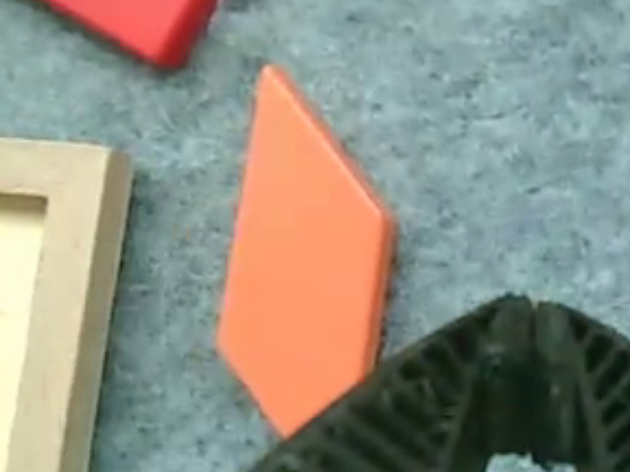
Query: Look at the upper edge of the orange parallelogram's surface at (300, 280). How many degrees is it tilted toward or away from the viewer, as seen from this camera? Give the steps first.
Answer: Normal (right, down, forward): (-0.38, -0.06, -0.92)
Result: away by 1°
